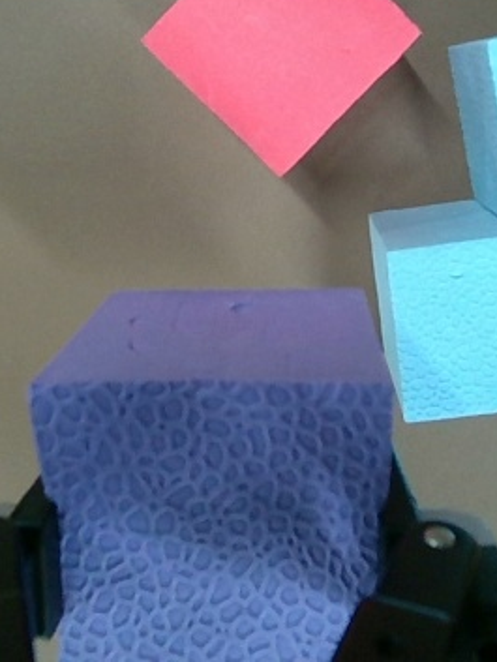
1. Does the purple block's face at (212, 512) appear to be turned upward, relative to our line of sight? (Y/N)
N
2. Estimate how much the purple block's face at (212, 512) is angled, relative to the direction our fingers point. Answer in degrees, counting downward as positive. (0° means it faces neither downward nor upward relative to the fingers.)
3
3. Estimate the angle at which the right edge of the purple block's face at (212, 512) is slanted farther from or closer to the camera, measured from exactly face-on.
6° closer to the camera.
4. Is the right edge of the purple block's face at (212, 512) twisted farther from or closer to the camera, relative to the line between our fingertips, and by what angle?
1° closer to the camera.
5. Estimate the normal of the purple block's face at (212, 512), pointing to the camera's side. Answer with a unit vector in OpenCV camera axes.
x=-0.05, y=0.28, z=-0.96
